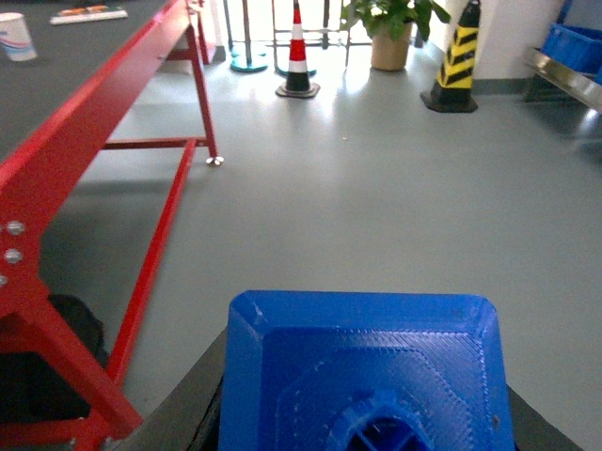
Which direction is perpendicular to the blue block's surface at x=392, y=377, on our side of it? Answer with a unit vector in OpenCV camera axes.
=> [0.04, -0.24, -0.97]
